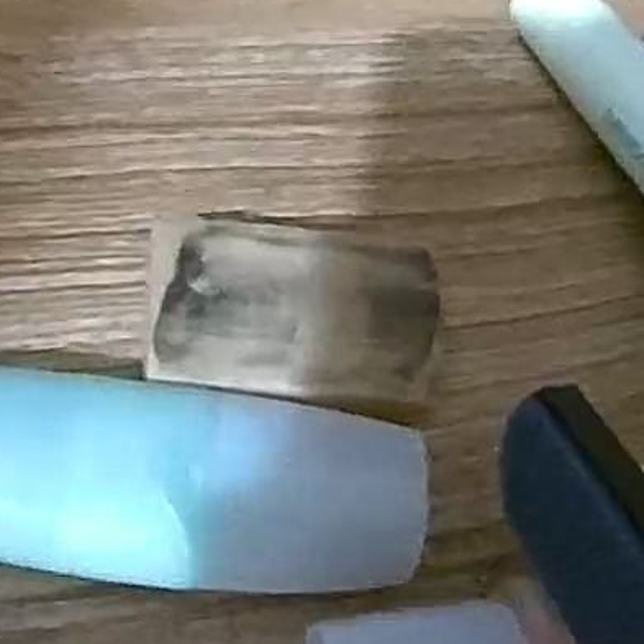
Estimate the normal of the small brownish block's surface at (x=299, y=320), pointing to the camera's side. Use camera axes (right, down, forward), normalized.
[0.26, -0.37, -0.89]
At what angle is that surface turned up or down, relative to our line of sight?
22 deg up
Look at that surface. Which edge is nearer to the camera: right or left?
the left edge
